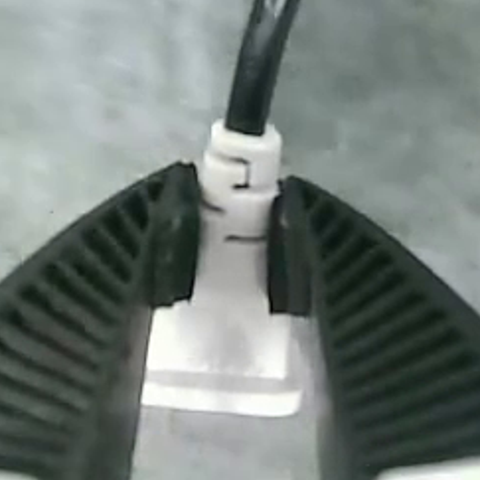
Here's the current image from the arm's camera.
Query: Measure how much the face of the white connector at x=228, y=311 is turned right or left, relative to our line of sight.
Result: Left by 2 deg.
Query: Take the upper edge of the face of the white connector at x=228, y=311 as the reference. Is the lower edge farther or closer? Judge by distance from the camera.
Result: Farther.
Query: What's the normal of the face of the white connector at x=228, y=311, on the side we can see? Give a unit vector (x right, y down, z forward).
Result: x=-0.02, y=0.37, z=-0.93
